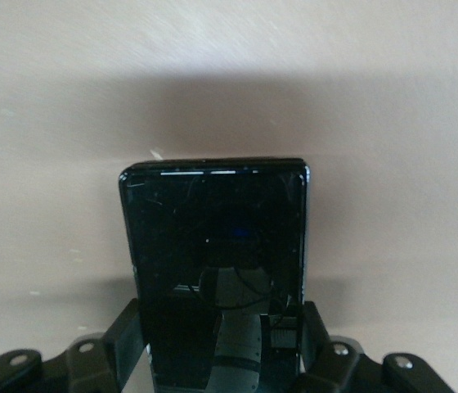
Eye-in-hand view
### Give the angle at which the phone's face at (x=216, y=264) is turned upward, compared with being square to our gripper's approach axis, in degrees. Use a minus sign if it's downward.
-12

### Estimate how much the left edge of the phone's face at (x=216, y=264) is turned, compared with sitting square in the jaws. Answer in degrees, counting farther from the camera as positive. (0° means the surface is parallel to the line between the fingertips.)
3

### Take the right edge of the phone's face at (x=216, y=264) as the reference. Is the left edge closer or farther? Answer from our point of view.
farther

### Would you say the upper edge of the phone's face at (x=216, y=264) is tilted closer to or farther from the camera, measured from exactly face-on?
closer

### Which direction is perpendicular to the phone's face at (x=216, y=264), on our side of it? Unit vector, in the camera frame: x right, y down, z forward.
[-0.09, 0.31, -0.95]

